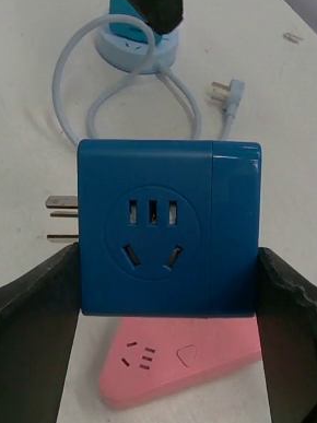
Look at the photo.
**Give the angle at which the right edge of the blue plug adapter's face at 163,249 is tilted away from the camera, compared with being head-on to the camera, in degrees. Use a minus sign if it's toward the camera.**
-3

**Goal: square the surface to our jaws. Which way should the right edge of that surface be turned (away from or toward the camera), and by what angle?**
0°.

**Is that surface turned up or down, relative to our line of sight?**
Down.

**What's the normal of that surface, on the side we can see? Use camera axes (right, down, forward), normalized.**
x=-0.07, y=0.09, z=-0.99

